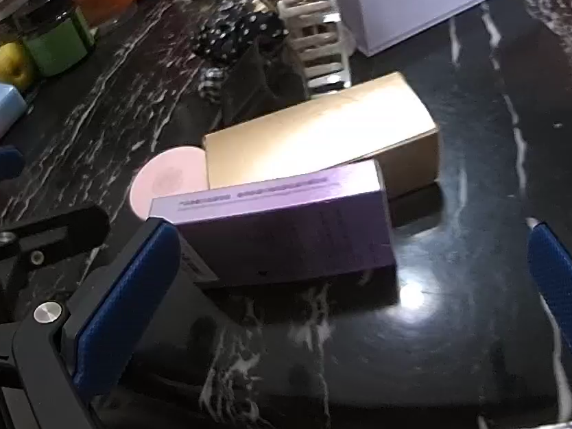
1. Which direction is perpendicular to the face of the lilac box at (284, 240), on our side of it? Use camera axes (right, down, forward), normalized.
[-0.01, 0.78, -0.62]
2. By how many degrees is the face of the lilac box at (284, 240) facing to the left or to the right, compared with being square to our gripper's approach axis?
Right by 6 deg
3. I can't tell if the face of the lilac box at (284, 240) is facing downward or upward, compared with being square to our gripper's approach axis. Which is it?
Down
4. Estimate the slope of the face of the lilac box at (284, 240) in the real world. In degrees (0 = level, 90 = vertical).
87 deg
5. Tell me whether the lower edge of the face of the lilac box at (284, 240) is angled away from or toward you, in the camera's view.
Away
